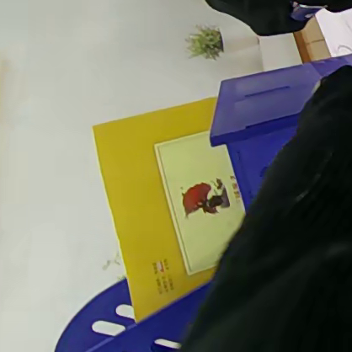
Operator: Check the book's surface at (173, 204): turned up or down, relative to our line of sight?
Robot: down
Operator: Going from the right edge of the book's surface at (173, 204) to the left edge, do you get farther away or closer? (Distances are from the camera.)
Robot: farther away
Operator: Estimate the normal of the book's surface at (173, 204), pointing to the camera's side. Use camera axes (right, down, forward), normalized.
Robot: x=-0.31, y=0.09, z=-0.95
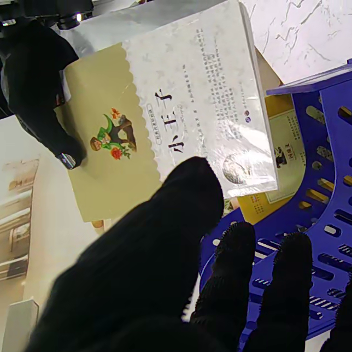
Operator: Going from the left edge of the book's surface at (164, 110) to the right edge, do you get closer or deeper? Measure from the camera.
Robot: closer
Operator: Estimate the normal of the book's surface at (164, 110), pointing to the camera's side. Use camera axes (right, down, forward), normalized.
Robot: x=-0.52, y=0.20, z=-0.83
